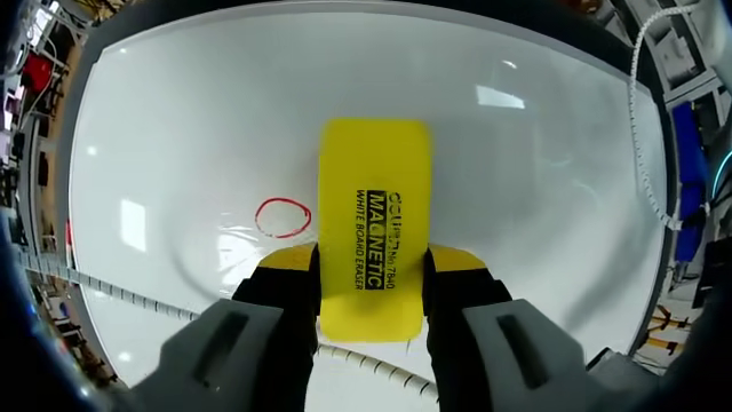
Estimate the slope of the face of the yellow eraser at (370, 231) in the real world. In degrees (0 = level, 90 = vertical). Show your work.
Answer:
Normal (right, down, forward): (0.01, 0.08, -1.00)
Up: (0.00, 0.05, -1.00)
Result: 1°.
